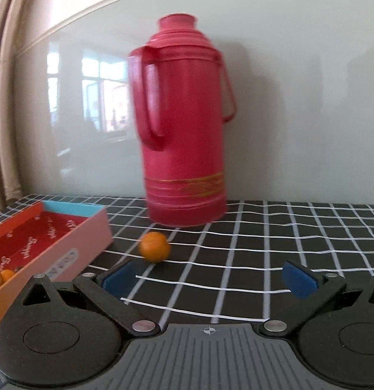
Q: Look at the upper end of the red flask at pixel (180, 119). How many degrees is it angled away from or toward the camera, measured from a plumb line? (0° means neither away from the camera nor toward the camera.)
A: 0°.
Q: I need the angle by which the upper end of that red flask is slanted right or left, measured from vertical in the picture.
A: Left by 3°.
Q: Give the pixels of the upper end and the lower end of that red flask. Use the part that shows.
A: (176, 13) and (187, 227)
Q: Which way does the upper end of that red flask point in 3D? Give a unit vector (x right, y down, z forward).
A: x=-0.07, y=-0.94, z=-0.34
